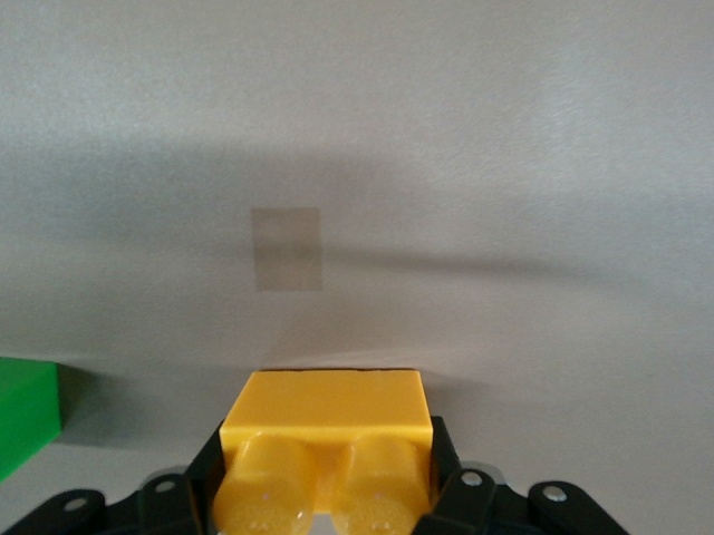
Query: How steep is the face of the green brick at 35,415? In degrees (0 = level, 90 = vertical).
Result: 89 degrees.
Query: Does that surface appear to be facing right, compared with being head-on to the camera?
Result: Yes.
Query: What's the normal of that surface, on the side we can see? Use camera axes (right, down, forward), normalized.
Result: (1.00, 0.03, 0.01)
